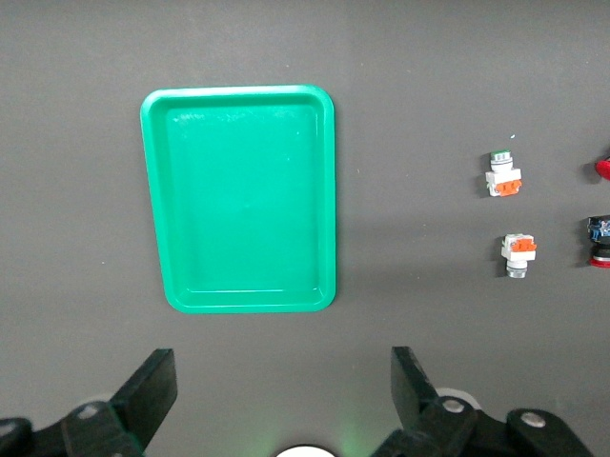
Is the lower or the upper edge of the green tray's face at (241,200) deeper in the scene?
the lower edge
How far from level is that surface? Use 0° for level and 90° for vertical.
0 degrees
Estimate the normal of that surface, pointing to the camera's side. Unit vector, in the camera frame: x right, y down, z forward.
[-0.02, 0.26, -0.97]
